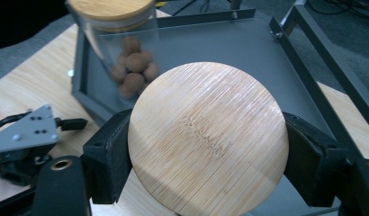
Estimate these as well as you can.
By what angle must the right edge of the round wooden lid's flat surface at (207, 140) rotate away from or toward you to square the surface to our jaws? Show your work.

Normal (right, down, forward): x=0.00, y=-0.19, z=-0.98
Line between the fingertips: x=1.00, y=0.01, z=-0.01
Result: 0 degrees

